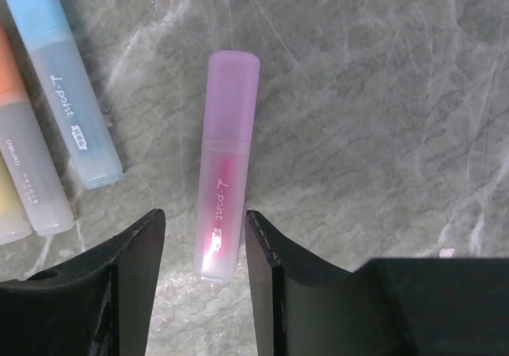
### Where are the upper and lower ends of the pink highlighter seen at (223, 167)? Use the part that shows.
(233, 50) and (214, 281)

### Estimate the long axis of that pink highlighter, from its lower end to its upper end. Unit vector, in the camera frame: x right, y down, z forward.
[0.10, -0.97, -0.24]

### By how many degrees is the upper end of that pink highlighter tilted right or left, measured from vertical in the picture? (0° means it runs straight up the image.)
5 degrees right

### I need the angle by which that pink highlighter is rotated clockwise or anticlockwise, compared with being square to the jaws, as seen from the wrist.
5 degrees clockwise

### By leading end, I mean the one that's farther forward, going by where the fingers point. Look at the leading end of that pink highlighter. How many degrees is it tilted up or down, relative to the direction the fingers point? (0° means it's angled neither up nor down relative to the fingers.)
54 degrees up

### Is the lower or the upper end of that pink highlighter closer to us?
The upper end

